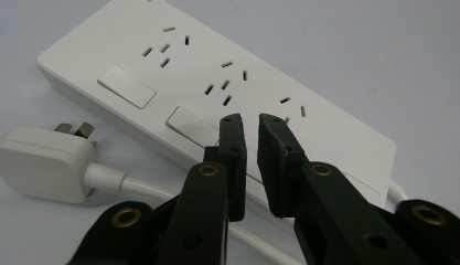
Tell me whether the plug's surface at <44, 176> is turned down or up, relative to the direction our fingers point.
Down

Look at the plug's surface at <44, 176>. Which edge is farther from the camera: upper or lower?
The lower edge

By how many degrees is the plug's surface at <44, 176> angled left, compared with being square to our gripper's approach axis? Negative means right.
2

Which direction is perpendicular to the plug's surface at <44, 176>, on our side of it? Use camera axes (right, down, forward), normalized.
[-0.05, 0.66, -0.75]

